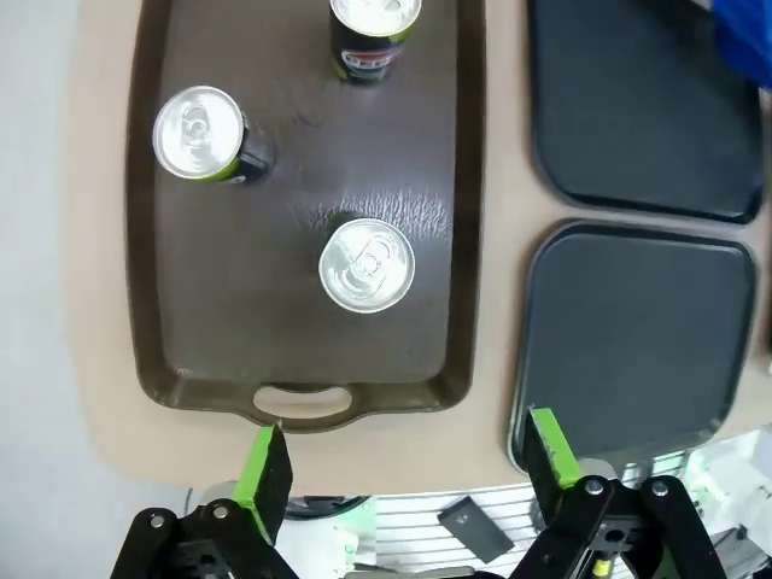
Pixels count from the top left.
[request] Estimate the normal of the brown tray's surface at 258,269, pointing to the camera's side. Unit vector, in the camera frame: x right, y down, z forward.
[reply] (0.11, 0.20, -0.97)
